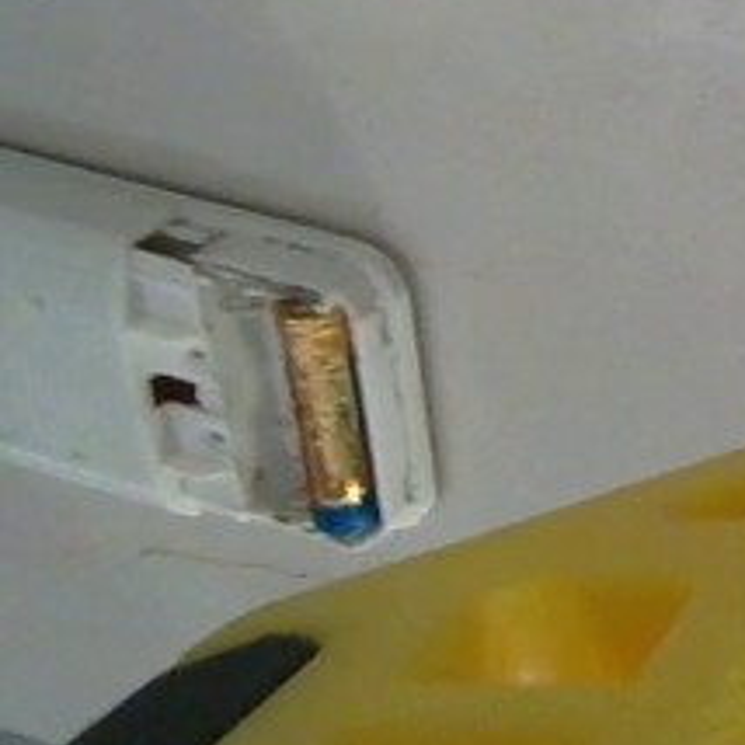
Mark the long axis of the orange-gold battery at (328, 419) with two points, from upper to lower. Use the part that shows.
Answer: (305, 297) and (351, 544)
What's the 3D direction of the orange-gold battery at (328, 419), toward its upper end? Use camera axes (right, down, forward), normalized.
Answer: [-0.17, -0.79, -0.59]
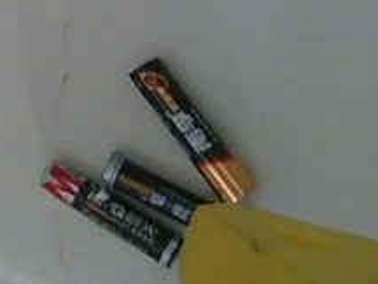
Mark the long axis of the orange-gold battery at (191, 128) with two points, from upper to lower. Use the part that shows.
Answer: (143, 64) and (243, 198)
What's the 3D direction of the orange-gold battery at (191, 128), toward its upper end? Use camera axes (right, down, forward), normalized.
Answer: [-0.55, -0.84, -0.05]
